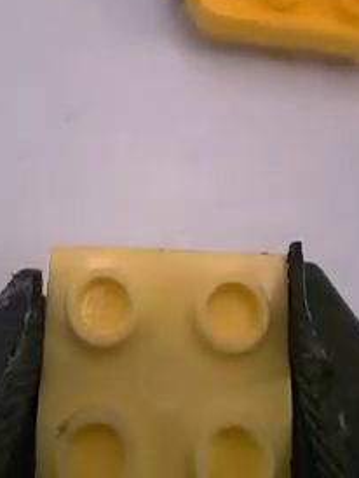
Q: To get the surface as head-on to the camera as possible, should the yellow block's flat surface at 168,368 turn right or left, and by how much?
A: 0°
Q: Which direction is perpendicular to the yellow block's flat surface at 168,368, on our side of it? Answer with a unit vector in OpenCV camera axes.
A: (0.02, -0.15, -0.99)
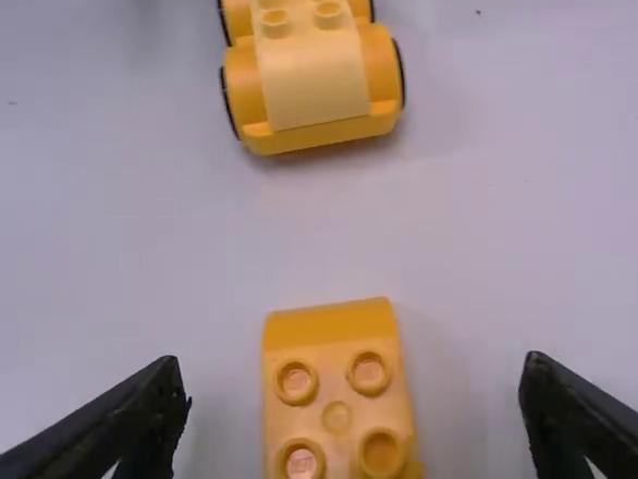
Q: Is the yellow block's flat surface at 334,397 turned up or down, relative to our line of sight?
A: up
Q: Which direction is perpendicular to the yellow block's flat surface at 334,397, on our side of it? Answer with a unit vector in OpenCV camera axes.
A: (-0.10, -0.51, -0.85)
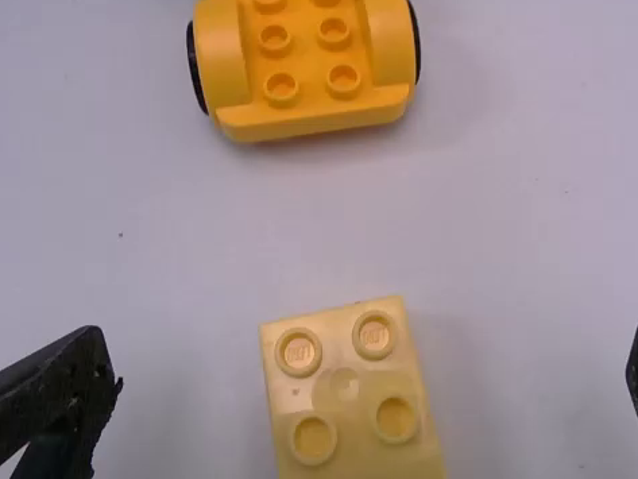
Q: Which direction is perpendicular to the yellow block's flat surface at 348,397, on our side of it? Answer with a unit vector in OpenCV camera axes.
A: (0.00, -0.32, -0.95)
